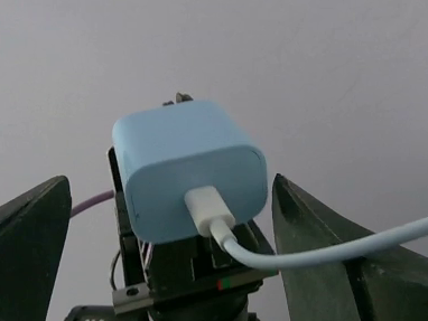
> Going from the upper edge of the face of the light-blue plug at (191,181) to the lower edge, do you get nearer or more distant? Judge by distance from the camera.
More distant
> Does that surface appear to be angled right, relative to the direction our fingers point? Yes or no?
Yes
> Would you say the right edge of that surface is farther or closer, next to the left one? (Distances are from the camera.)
Farther
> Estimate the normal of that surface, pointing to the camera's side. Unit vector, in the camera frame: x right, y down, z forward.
x=0.24, y=0.41, z=-0.88
